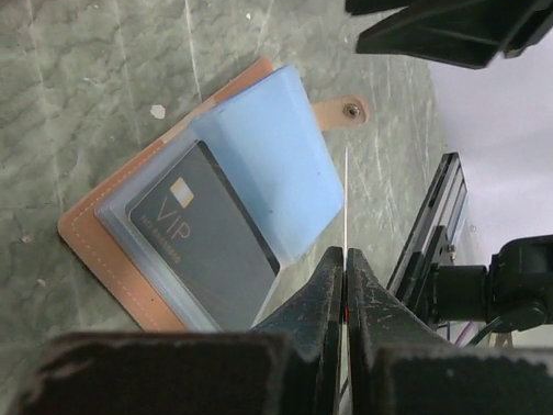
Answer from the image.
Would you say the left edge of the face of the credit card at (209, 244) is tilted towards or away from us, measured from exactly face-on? towards
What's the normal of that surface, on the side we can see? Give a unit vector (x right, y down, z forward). x=0.81, y=-0.07, z=-0.59
